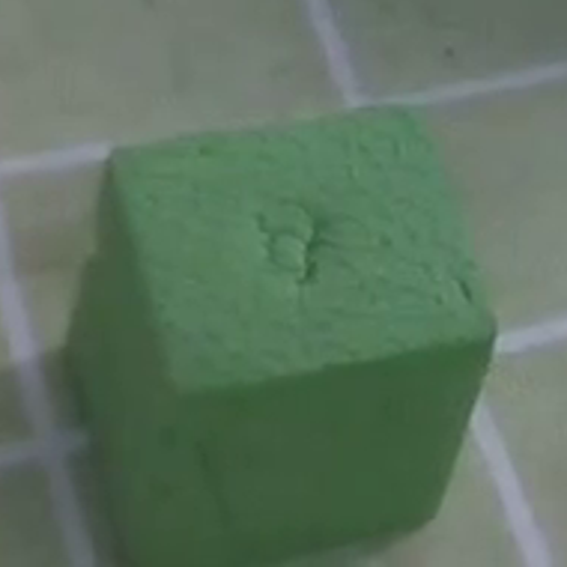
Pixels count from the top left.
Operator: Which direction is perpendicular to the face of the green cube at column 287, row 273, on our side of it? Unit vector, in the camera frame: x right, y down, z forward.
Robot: [0.17, -0.59, -0.79]
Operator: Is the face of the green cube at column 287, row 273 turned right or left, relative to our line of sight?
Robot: Right
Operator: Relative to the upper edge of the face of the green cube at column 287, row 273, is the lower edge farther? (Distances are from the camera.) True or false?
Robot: False
